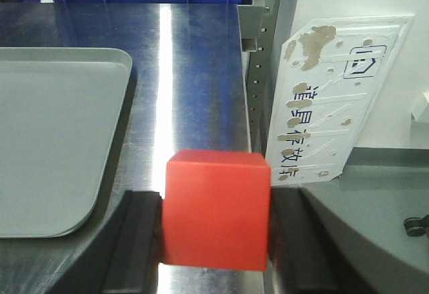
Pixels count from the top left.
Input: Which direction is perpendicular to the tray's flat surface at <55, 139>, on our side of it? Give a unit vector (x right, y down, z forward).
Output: (0.01, -0.58, -0.82)
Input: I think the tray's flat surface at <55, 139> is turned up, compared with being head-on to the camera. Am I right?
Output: Yes.
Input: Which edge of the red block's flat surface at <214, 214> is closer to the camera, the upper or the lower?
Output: Upper.
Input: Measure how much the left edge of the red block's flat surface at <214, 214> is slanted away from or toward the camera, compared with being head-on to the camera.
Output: 3° away.
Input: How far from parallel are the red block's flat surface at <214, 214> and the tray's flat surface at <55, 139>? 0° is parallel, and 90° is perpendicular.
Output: 43°.
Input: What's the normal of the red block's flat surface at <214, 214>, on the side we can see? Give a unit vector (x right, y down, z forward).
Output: (-0.05, 0.13, -0.99)
